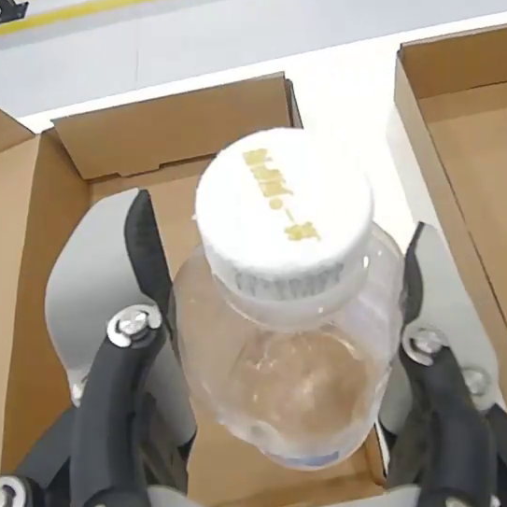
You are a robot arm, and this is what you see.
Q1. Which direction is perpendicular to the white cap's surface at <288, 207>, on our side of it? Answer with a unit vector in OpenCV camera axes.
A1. [-0.12, -0.50, -0.86]

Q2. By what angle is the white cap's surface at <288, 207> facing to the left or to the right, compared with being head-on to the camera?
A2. To the left by 4 degrees

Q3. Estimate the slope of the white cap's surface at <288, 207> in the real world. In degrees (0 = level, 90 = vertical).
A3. 5 degrees

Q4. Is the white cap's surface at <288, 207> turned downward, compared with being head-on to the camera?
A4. No

